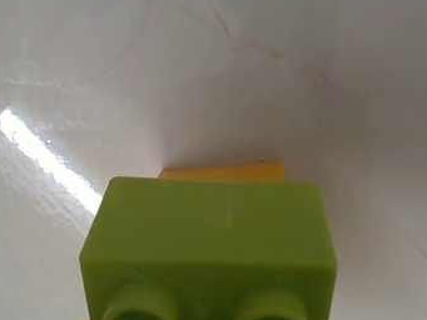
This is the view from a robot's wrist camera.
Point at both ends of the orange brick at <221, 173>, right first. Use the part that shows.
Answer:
<284, 171> and <158, 174>
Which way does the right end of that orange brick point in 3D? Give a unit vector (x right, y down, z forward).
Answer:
x=0.97, y=-0.03, z=-0.25
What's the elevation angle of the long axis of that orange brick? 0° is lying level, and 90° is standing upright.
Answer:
6°
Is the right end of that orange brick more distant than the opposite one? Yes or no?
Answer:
no
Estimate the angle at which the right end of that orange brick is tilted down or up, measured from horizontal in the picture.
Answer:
1° up
